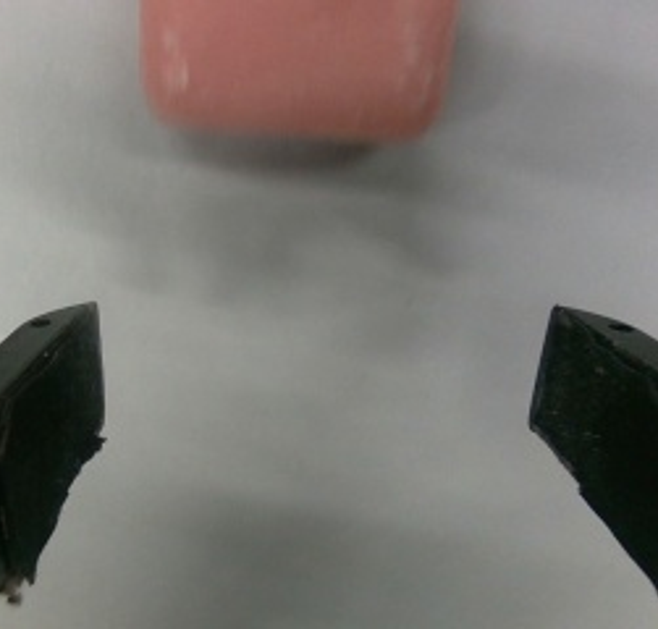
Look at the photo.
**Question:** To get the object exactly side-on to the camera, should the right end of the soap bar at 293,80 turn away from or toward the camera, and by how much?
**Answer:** turn it 3° toward the camera

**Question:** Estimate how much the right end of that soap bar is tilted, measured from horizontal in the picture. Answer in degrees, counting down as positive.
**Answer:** 1

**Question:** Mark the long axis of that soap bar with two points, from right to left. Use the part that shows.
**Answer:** 450,82 and 140,78

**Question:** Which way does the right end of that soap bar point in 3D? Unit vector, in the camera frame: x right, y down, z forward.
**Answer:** [0.99, 0.01, 0.12]

